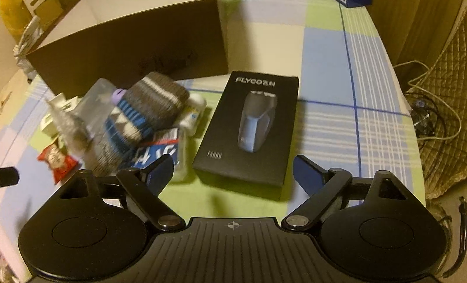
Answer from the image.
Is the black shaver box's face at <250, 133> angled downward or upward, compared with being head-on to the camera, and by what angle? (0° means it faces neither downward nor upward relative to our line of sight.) upward by 32 deg
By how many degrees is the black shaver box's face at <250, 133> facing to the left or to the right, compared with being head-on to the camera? to the left by 3 deg
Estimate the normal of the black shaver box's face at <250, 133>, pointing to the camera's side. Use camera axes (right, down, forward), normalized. x=-0.11, y=-0.50, z=-0.86
